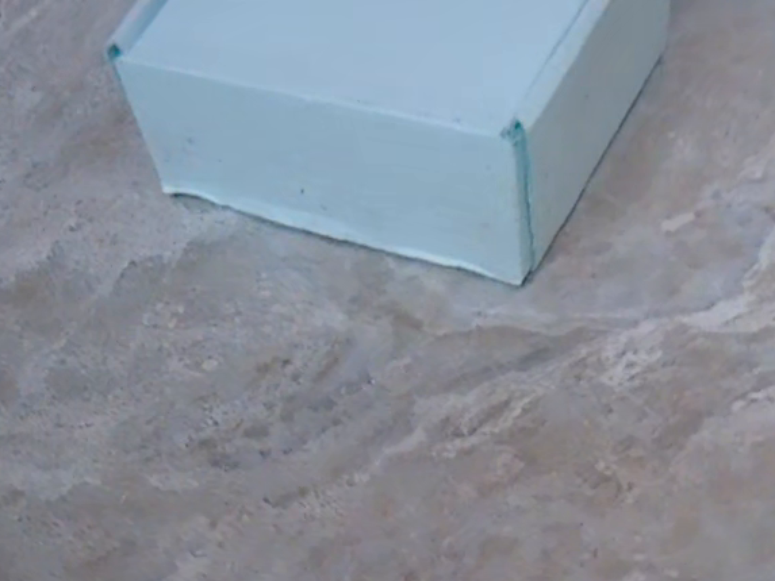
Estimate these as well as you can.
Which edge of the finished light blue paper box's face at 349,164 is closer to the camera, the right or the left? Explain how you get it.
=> Normal (right, down, forward): [-0.52, 0.57, -0.63]
Result: Right
